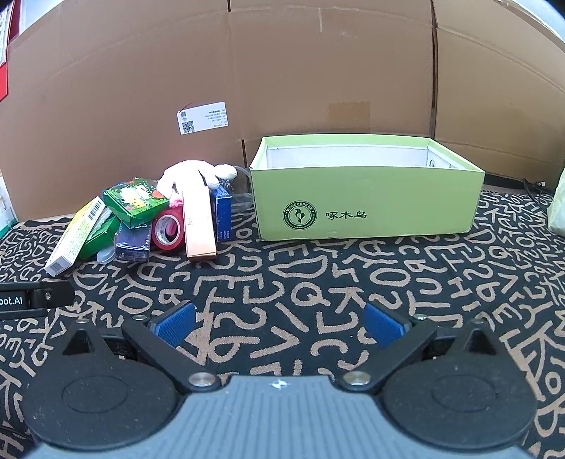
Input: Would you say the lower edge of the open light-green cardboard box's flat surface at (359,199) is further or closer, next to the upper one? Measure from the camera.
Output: Further
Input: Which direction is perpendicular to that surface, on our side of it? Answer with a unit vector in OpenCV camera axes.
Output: [-0.02, 0.53, -0.85]
